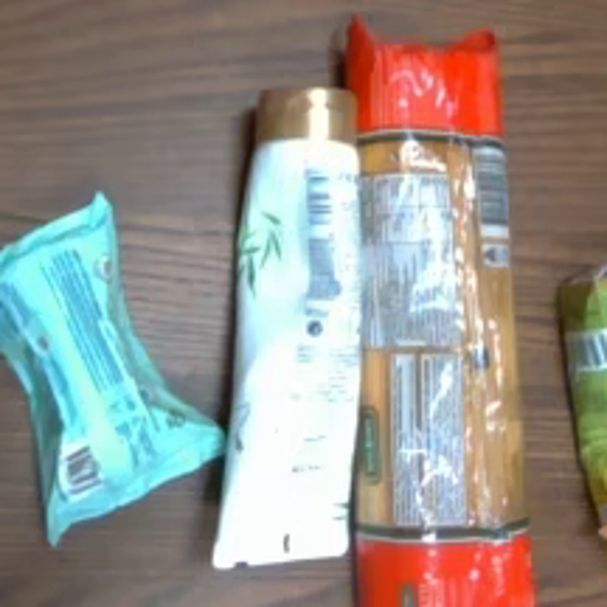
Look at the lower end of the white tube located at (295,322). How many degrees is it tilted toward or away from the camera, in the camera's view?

1° toward

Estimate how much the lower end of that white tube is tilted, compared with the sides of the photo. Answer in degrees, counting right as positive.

-3

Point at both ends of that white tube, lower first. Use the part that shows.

(280,570) and (309,89)

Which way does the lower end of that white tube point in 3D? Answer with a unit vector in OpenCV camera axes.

[-0.06, 1.00, -0.04]

